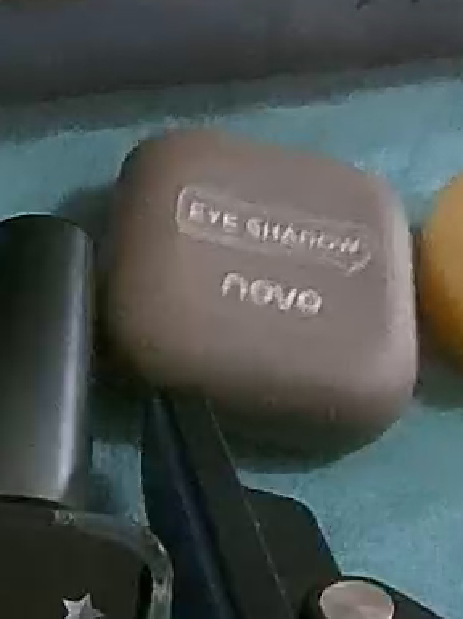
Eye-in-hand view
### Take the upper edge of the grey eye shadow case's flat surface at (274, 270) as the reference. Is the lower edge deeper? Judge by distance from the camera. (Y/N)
N

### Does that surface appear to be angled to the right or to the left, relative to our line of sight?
right

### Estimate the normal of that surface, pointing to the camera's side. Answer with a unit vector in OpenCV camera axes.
[0.29, -0.53, -0.80]

